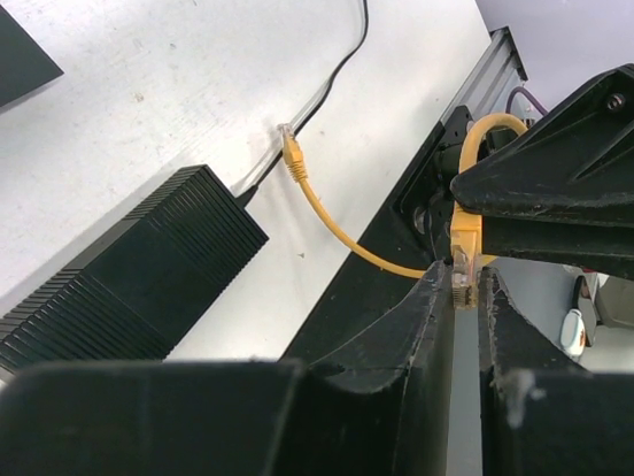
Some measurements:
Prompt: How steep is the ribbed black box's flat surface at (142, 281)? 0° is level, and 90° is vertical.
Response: 1°

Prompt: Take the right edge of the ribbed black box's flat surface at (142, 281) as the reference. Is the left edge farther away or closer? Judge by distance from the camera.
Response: closer

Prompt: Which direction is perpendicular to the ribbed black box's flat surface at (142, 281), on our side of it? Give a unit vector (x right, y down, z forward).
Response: x=0.67, y=-0.03, z=-0.74

